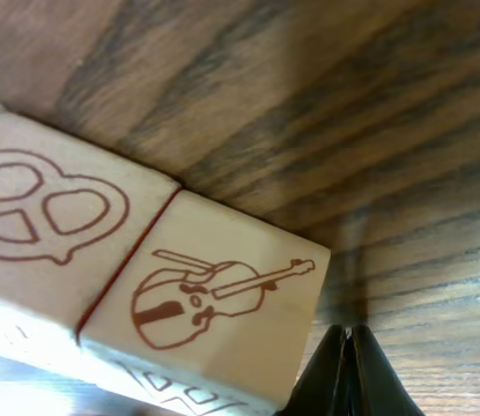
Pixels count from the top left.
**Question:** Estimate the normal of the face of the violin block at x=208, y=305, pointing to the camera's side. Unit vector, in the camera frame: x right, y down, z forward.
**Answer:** [0.07, -0.42, -0.91]

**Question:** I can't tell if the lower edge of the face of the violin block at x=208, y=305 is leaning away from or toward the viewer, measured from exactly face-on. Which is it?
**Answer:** toward the viewer

